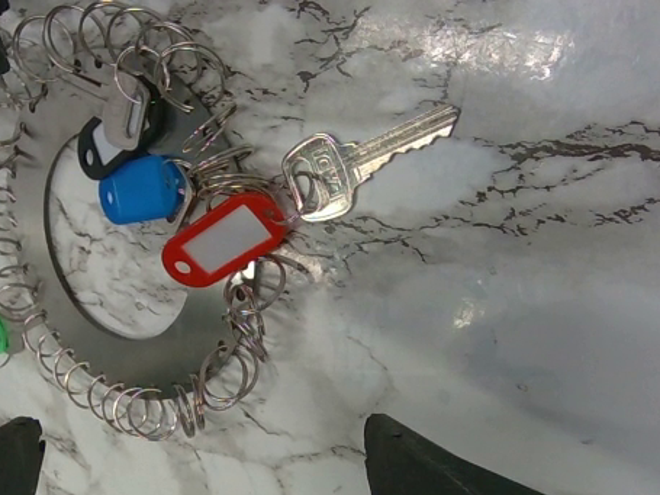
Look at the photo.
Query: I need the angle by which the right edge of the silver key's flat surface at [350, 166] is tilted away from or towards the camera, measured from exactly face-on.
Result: 24 degrees towards.
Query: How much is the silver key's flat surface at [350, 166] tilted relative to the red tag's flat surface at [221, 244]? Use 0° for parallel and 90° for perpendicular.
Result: 27 degrees.
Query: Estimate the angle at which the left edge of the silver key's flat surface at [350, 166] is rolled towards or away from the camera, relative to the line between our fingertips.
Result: 36 degrees away.
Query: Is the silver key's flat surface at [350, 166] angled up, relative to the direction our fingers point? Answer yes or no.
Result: Yes.
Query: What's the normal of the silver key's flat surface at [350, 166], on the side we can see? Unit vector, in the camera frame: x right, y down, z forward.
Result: [-0.44, 0.17, -0.88]
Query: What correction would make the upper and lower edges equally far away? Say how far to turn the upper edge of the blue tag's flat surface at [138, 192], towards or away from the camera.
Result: Turn it 7 degrees away from the camera.
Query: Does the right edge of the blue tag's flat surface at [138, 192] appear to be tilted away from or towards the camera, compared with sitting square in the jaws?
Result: Towards.
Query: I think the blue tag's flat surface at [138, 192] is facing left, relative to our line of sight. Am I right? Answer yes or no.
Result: Yes.
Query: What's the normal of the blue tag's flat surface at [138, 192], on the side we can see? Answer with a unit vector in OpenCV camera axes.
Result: [-0.57, 0.11, -0.82]
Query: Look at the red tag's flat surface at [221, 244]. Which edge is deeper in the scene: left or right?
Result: Left.
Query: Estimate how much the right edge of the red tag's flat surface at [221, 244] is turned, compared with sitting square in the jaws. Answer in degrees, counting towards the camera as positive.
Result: 17
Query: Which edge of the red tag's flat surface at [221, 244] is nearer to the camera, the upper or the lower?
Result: Upper.
